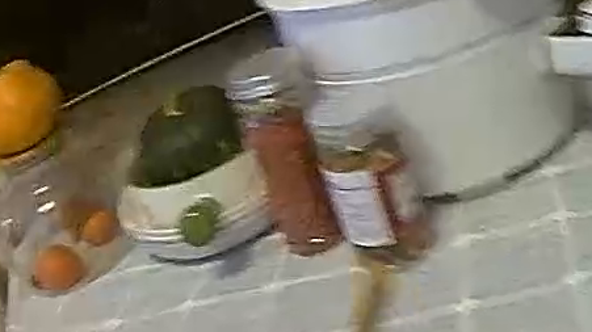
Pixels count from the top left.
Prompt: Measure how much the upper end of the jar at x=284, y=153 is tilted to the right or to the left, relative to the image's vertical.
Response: Left by 17°.

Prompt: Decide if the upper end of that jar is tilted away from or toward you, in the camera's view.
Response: Toward.

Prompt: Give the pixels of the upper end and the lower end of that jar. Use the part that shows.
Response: x=256, y=53 and x=316, y=252

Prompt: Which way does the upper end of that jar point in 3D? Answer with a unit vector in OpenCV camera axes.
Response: (-0.29, -0.88, -0.37)

